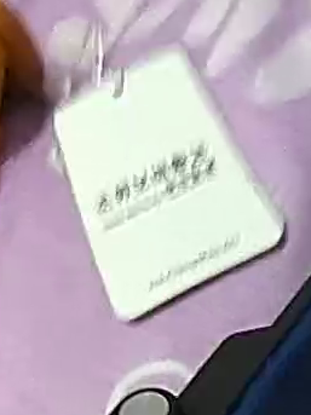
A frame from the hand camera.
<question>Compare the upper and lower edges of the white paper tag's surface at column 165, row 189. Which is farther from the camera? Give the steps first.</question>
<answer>Normal (right, down, forward): (-0.31, -0.63, -0.71)
Result: the upper edge</answer>
